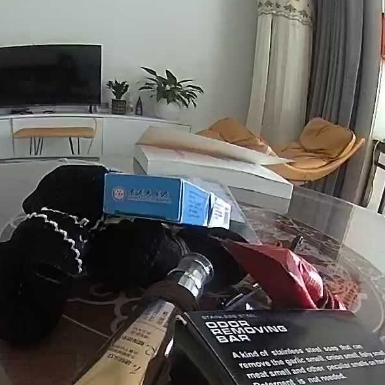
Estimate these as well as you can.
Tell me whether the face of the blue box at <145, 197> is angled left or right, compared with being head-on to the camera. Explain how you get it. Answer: Normal (right, down, forward): (-0.25, -0.10, -0.96)
Result: left
